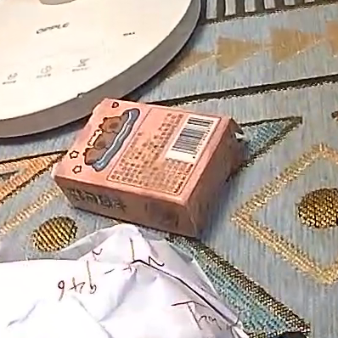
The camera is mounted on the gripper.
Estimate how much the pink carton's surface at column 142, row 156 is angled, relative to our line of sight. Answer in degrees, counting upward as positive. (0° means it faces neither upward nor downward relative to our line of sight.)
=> 43
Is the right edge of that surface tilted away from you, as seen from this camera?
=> no
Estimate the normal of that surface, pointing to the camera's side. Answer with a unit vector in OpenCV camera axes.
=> [-0.27, -0.63, -0.73]
